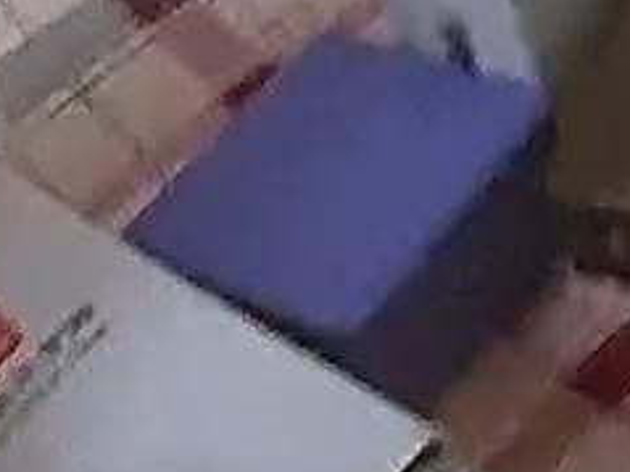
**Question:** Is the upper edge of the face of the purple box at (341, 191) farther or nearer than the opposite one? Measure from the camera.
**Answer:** farther

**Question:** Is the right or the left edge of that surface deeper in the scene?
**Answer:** the left edge

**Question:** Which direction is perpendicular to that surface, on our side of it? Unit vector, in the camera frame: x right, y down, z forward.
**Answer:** (-0.37, -0.70, -0.61)

